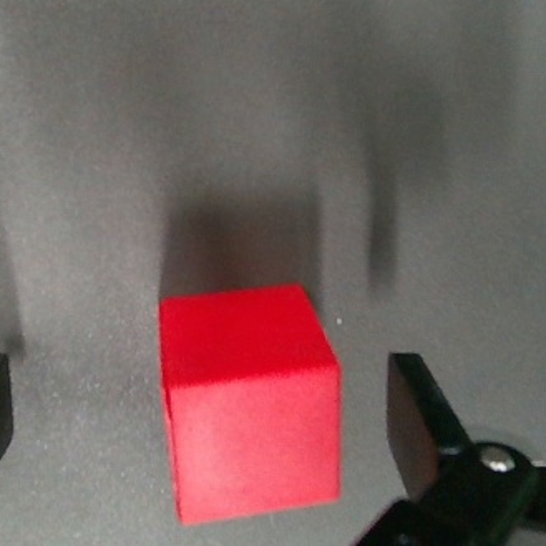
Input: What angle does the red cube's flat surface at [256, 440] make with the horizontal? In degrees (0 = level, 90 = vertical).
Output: 3 degrees
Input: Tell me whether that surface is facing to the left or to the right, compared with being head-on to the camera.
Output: to the right
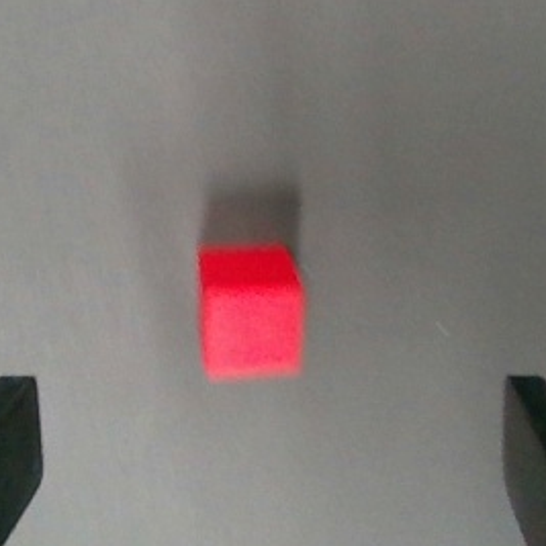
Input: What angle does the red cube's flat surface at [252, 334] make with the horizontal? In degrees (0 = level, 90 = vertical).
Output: 4 degrees
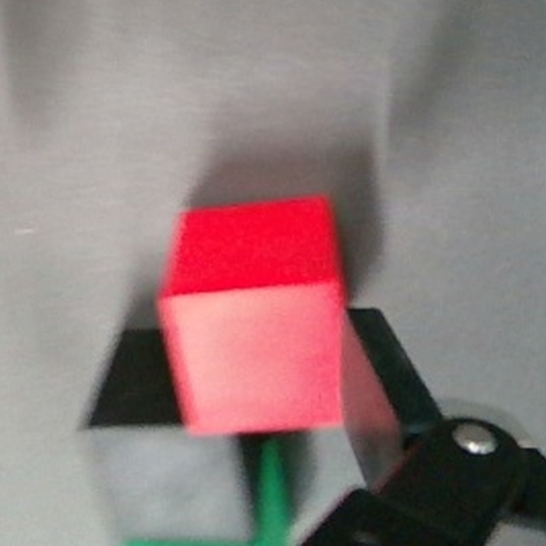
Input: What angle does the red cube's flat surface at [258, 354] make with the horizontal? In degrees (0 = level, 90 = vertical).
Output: 3 degrees
